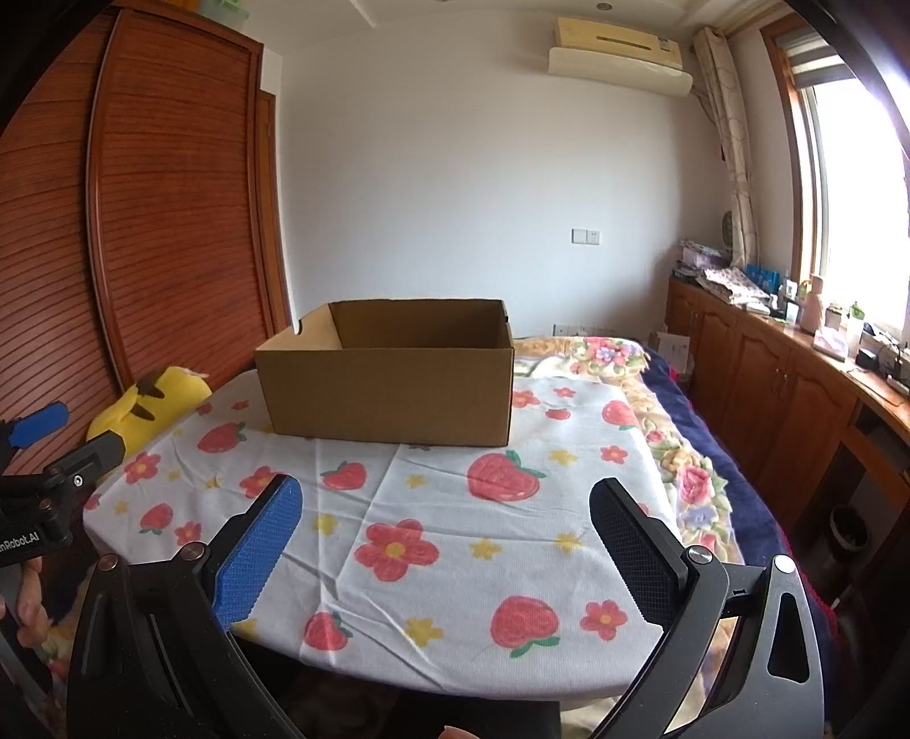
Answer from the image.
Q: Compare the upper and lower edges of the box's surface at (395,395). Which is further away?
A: Lower
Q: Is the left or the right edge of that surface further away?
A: Left
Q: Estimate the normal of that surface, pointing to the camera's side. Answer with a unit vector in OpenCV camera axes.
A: (-0.07, 0.45, -0.89)
